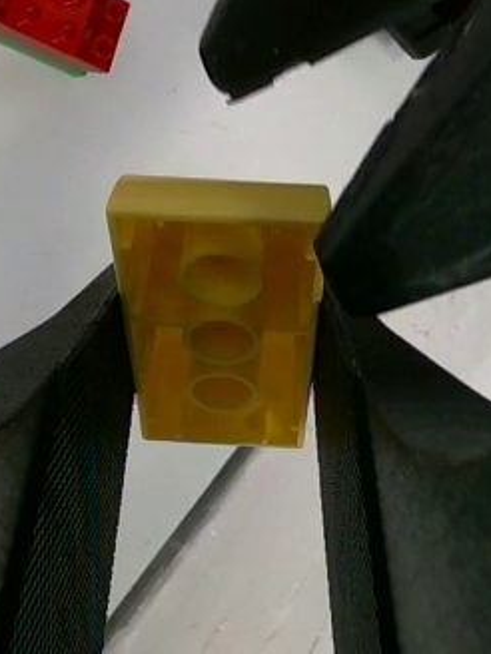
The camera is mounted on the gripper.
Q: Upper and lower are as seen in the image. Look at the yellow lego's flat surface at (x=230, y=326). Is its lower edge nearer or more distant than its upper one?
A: more distant
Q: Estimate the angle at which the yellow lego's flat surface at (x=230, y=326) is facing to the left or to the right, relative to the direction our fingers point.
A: 1° left
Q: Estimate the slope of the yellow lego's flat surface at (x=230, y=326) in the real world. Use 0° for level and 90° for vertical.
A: 52°
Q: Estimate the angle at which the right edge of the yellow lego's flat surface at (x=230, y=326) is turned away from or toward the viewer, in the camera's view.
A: 4° toward
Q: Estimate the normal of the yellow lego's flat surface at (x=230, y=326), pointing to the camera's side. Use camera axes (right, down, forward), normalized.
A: [-0.03, 0.73, -0.68]
